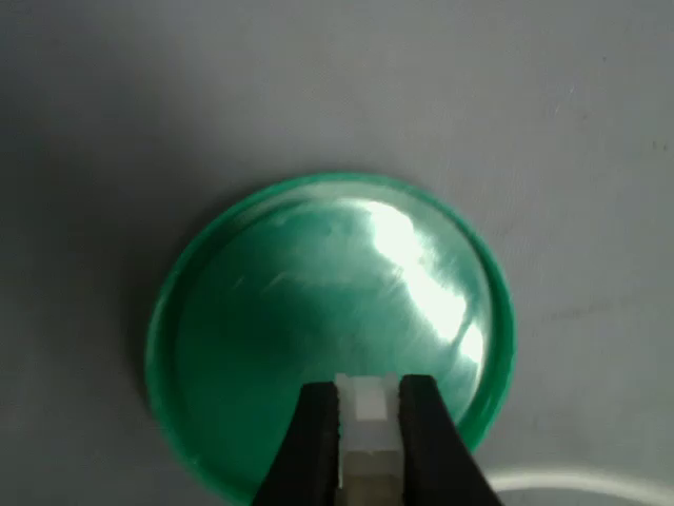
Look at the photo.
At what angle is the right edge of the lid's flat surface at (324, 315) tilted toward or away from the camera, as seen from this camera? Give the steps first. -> Normal (right, down, forward): x=0.10, y=0.26, z=-0.96
Result: away by 5 deg
